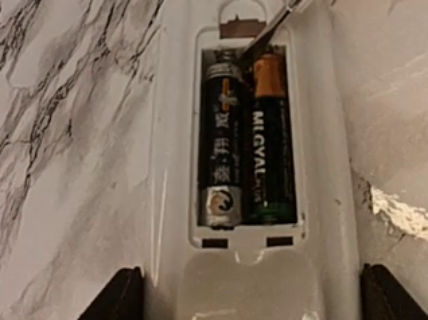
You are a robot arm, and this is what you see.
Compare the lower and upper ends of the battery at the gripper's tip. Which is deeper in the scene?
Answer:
upper
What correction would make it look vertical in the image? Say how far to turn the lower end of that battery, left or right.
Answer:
0 degrees
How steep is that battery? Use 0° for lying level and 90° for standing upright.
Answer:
3 degrees
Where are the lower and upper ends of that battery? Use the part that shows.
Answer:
x=220, y=227 and x=220, y=51
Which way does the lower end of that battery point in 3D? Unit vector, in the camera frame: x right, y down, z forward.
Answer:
[-0.01, 0.93, -0.36]
